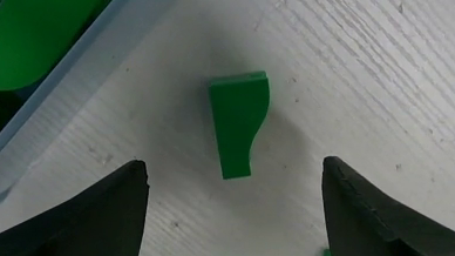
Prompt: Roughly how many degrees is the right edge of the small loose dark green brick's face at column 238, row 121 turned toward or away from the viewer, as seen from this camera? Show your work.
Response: Normal (right, down, forward): [0.00, 0.29, -0.96]
Result: 1° away from the viewer

